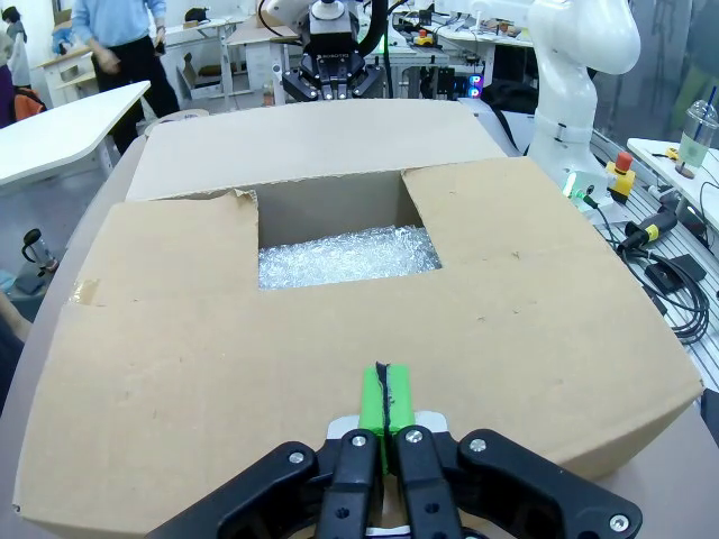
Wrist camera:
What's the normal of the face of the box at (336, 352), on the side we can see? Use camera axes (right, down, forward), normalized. x=-0.01, y=-0.76, z=-0.65
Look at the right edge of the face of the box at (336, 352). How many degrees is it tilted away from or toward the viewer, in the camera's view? toward by 4 degrees
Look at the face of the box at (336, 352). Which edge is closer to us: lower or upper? lower
